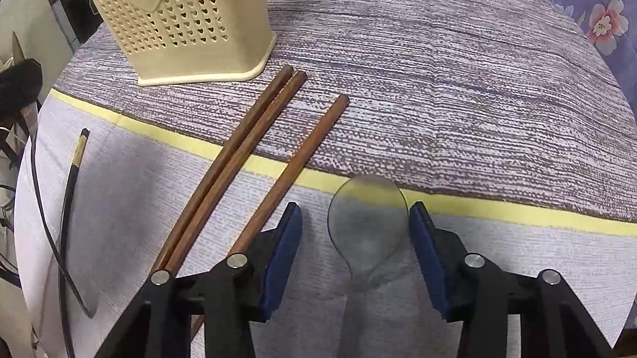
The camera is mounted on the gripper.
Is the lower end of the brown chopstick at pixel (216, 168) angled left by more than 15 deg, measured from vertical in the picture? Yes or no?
yes
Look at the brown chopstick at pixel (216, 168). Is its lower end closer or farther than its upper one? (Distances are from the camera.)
closer
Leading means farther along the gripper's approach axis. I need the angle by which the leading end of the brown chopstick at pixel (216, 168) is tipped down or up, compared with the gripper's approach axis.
40 deg up
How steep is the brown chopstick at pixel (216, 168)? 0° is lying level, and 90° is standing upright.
0 deg
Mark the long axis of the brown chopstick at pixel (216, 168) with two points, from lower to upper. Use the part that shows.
(154, 275) and (291, 66)
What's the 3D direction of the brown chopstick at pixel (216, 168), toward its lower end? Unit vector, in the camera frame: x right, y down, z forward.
[-0.43, 0.83, -0.36]
